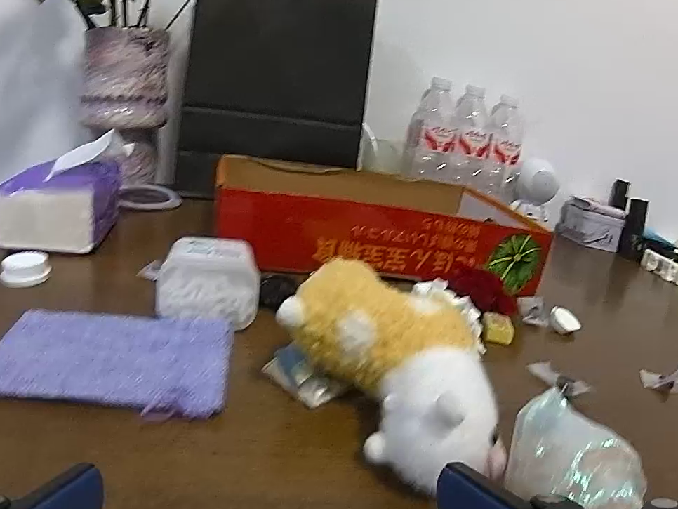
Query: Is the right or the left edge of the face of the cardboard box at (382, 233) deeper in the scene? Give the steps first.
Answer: Normal (right, down, forward): [0.17, 0.36, -0.92]
Result: right
